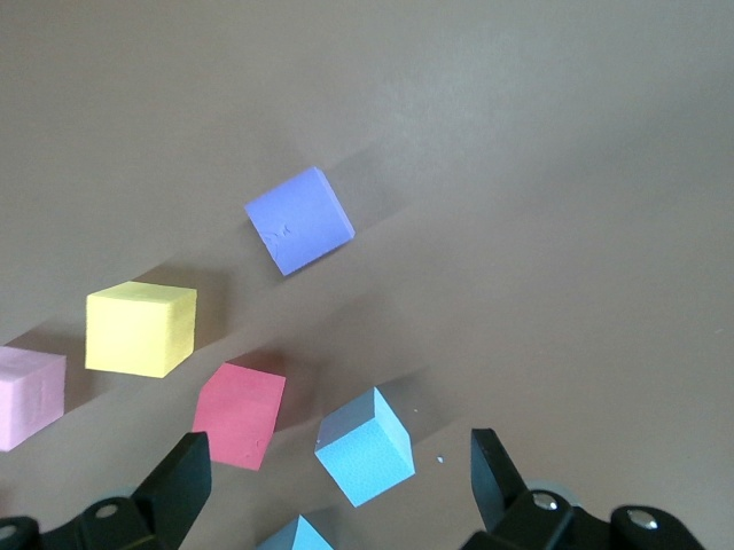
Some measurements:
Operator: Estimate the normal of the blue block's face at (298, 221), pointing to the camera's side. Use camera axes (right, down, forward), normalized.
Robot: x=-0.01, y=0.15, z=-0.99
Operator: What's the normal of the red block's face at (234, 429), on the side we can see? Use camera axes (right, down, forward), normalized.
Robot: x=0.00, y=0.18, z=-0.98
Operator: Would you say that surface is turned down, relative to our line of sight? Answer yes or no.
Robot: Yes.
